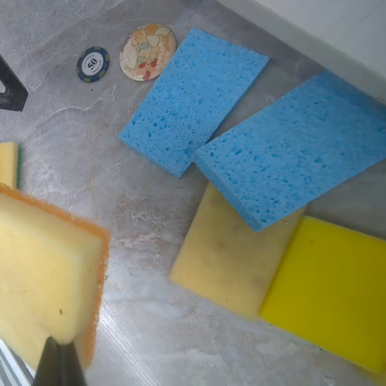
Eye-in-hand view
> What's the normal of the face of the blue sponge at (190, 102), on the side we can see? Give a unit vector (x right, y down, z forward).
(0.10, -0.15, -0.98)
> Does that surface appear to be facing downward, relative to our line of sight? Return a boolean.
false
